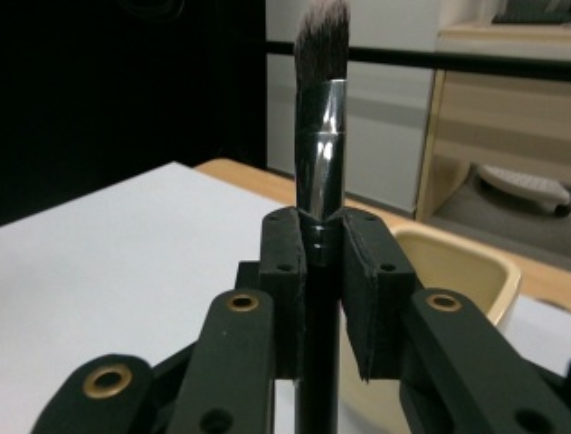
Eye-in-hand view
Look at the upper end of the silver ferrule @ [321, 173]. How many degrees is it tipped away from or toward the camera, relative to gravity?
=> Away from the camera by 24°.
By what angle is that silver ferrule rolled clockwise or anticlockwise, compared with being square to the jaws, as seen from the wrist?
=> 0°.
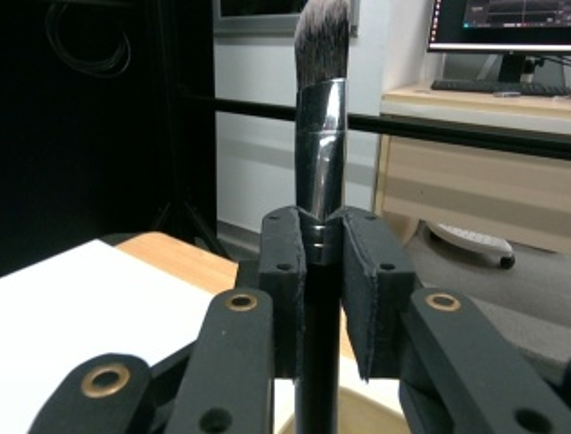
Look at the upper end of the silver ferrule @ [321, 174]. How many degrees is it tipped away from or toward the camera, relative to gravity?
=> Away from the camera by 11°.
